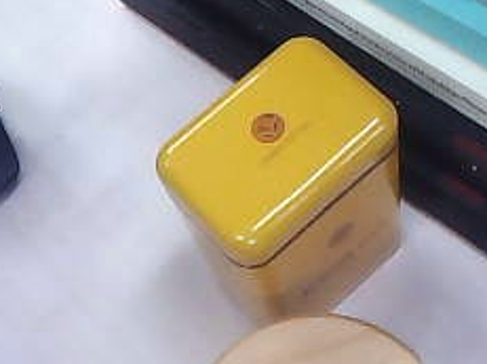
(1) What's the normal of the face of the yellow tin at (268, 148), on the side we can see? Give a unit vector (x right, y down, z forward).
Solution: (-0.16, -0.38, -0.91)
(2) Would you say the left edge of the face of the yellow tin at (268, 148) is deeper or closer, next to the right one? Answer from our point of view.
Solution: Deeper.
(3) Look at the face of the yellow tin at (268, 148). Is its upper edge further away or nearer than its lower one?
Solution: Further away.
